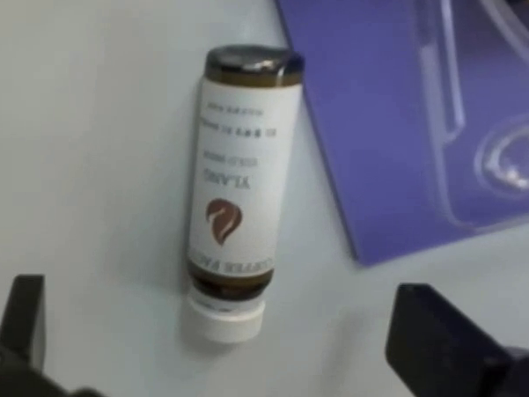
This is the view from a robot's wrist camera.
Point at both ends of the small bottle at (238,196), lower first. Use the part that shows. (224,342) and (252,46)
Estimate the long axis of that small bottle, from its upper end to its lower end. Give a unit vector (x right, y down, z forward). [-0.09, 0.92, 0.38]
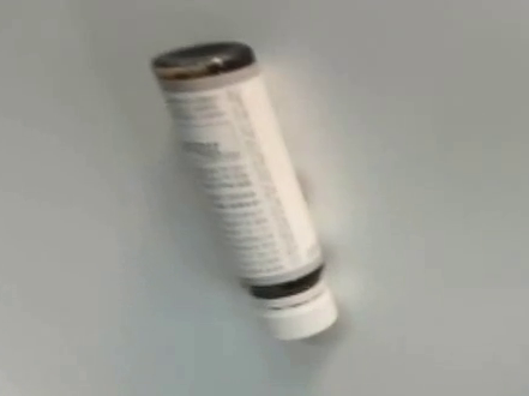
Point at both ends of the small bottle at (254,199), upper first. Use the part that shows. (192,45) and (309,335)
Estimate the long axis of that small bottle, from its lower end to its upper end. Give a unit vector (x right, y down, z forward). [-0.28, -0.91, -0.30]
